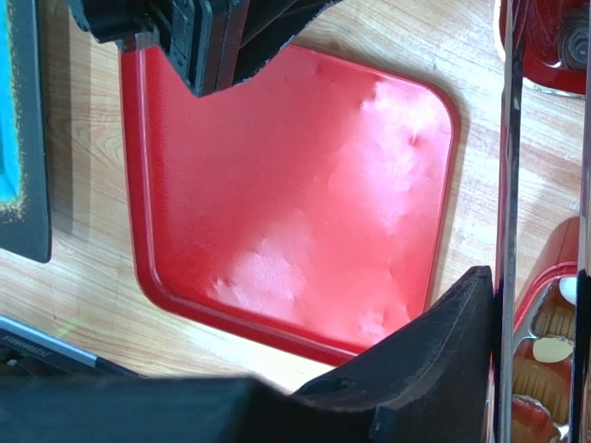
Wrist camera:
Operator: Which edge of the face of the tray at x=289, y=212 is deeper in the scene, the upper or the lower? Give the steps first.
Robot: Normal (right, down, forward): [-0.53, 0.38, -0.76]
Result: The lower edge.
